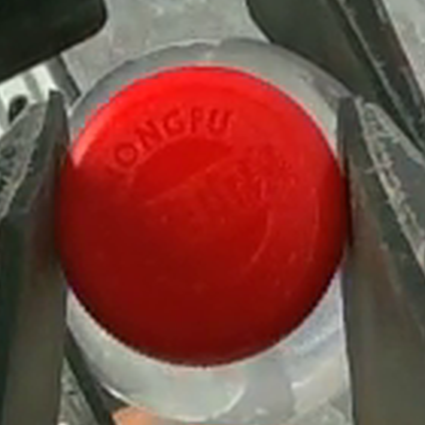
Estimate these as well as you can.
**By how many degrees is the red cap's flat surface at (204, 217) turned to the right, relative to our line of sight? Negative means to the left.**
-2

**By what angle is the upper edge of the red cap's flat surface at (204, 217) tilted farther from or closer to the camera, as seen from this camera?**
1° farther from the camera

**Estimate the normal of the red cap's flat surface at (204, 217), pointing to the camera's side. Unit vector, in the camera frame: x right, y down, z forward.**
x=-0.04, y=-0.03, z=-1.00

